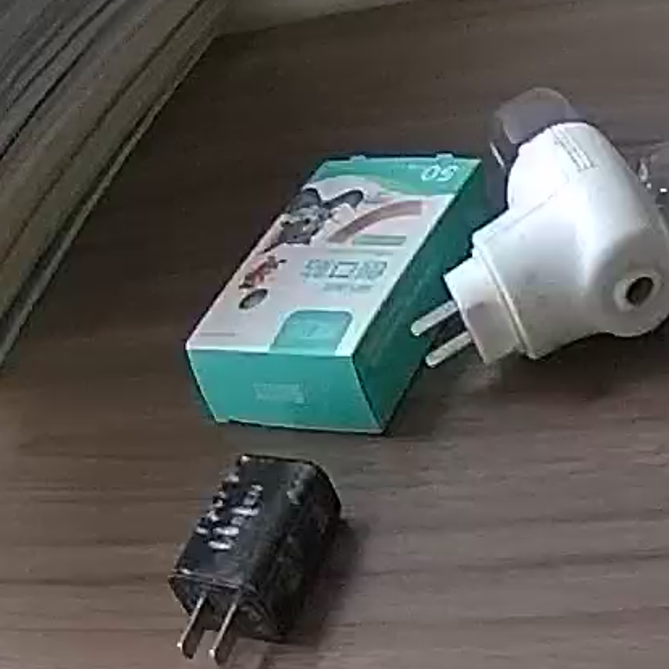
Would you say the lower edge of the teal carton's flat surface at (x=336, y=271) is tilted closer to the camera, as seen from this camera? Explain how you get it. Normal (right, down, forward): (-0.34, -0.76, -0.55)
Result: Yes.
